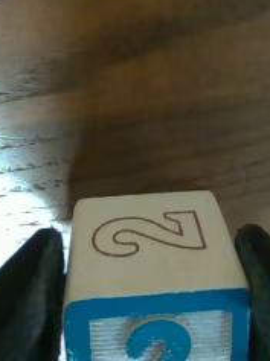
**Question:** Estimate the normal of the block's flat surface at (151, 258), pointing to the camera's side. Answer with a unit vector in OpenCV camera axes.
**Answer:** (-0.03, -0.84, -0.54)

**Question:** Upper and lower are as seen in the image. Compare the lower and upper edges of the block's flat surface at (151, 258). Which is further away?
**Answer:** Upper.

